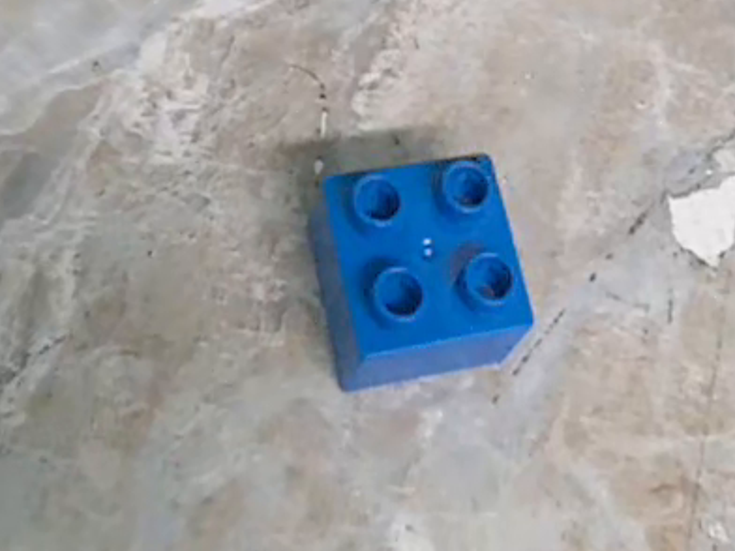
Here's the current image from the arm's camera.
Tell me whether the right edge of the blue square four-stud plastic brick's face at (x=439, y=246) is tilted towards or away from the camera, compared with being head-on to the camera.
away
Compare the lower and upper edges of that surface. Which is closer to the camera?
lower
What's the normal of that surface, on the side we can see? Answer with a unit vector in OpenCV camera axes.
x=0.11, y=-0.30, z=-0.95
